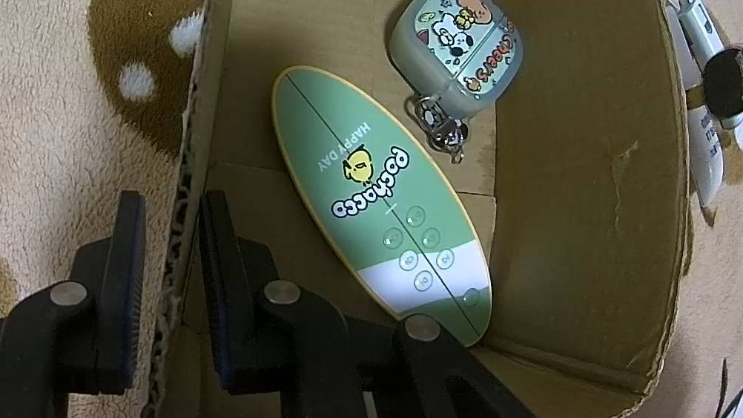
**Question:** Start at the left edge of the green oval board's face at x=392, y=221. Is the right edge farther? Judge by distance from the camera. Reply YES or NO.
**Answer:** YES

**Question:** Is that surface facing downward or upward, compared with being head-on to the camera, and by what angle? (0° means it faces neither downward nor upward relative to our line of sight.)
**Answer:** 5° down.

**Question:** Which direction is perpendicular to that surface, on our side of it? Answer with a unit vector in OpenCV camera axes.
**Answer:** [0.34, 0.05, -0.94]

